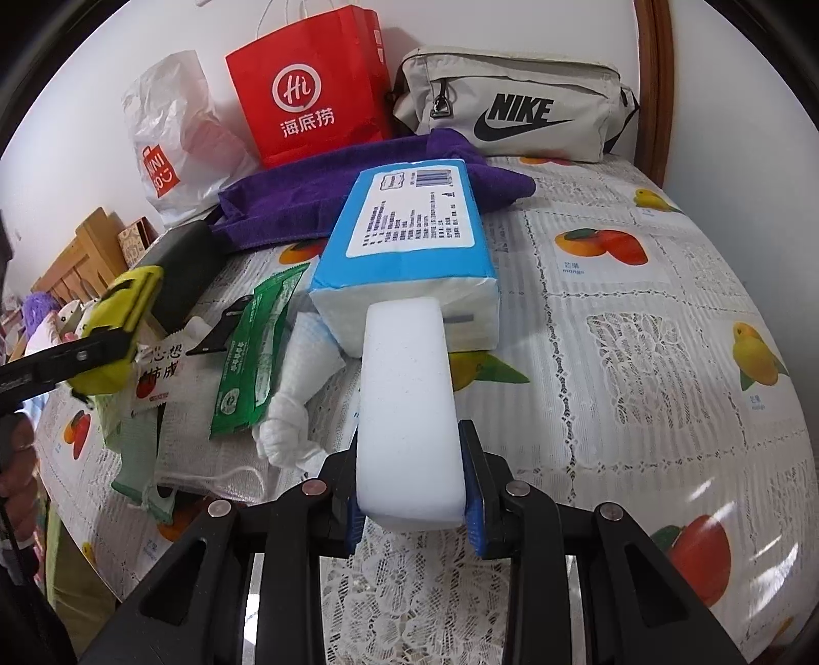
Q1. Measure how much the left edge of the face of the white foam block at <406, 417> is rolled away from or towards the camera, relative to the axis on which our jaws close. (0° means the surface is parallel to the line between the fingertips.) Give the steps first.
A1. Normal (right, down, forward): x=-0.09, y=-0.65, z=-0.75
Line between the fingertips: x=1.00, y=0.00, z=-0.02
Result: Away by 4°.

